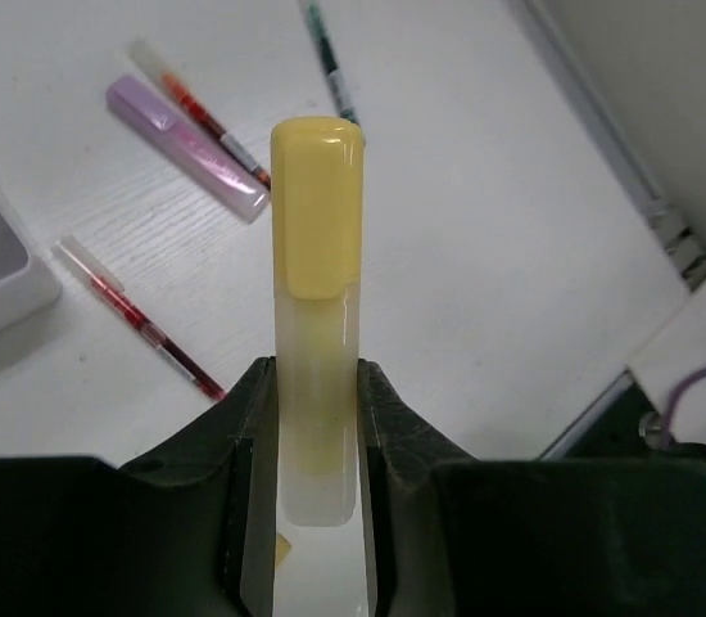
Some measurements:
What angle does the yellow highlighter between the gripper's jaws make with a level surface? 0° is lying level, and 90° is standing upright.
29°

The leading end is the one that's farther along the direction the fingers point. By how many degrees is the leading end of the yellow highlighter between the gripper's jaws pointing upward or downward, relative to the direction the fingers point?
60° up

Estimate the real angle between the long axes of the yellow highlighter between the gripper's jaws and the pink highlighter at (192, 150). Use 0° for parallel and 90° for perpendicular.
50°

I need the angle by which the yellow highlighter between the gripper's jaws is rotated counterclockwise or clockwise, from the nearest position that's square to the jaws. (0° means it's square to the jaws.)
2° CW

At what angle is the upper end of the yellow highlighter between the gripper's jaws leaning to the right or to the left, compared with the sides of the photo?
0°

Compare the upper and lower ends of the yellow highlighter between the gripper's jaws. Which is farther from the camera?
lower

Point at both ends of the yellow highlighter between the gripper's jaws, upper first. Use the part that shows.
(315, 118) and (317, 526)

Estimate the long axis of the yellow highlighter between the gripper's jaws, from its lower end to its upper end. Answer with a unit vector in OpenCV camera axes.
(0.02, -0.94, -0.35)

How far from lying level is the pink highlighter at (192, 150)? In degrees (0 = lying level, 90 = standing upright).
4°

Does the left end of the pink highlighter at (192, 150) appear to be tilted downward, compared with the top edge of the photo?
no

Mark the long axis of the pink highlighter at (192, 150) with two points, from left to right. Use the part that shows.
(111, 83) and (263, 209)

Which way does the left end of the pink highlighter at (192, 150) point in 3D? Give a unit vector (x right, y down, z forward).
(-0.75, -0.61, -0.23)

